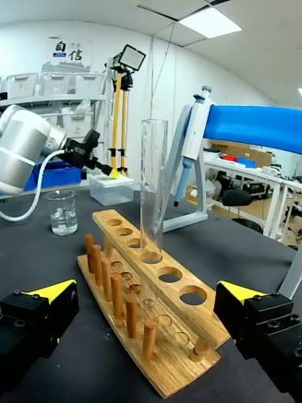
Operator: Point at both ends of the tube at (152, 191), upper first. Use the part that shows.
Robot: (155, 119) and (148, 263)
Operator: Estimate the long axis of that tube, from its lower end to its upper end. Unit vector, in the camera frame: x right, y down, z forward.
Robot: [0.04, -0.93, -0.36]
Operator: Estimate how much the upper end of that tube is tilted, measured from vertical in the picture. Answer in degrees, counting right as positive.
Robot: 3
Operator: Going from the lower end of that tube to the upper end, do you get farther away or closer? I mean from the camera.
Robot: Closer.
